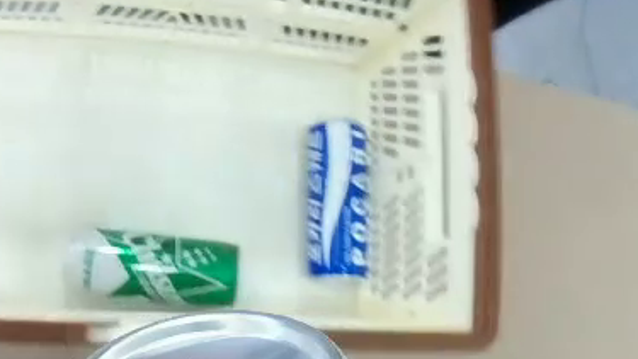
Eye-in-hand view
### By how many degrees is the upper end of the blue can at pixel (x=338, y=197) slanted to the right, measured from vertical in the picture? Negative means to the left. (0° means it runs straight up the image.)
1

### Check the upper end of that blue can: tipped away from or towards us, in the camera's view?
away

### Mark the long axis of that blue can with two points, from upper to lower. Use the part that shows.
(x=339, y=119) and (x=336, y=275)

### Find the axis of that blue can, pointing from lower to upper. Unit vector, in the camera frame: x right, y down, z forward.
[0.03, -0.98, 0.20]

